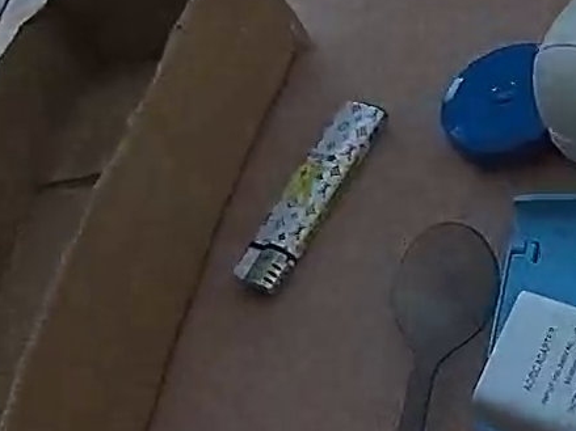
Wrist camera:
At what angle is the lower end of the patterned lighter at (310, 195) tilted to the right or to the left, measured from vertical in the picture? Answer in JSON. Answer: {"direction": "left", "degrees": 32}
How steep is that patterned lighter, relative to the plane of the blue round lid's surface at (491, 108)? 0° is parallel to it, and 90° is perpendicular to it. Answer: 1°.
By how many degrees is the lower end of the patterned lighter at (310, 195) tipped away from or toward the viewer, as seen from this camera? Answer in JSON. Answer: {"direction": "toward", "degrees": 15}
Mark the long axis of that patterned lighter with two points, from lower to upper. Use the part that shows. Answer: (253, 290) and (371, 102)
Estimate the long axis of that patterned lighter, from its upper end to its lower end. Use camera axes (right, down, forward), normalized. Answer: x=-0.53, y=0.82, z=-0.22
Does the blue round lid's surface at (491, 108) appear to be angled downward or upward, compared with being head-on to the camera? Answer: Up.
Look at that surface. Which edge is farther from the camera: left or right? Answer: Left.
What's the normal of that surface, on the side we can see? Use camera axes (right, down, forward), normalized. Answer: x=-0.56, y=-0.51, z=-0.65
